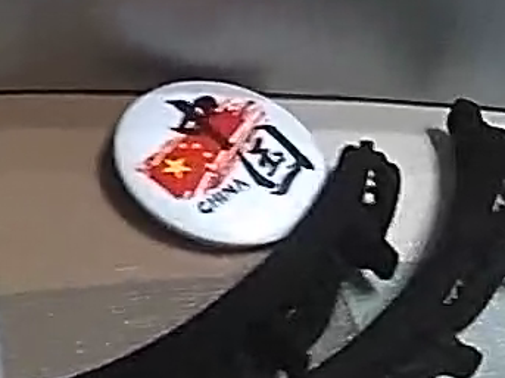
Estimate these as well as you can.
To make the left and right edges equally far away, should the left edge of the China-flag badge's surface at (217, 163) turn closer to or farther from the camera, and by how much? turn it 16° farther from the camera
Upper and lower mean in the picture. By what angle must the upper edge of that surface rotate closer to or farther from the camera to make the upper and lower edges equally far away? turn it 41° closer to the camera
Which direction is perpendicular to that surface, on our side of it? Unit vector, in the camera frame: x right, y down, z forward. [0.25, -0.62, -0.74]
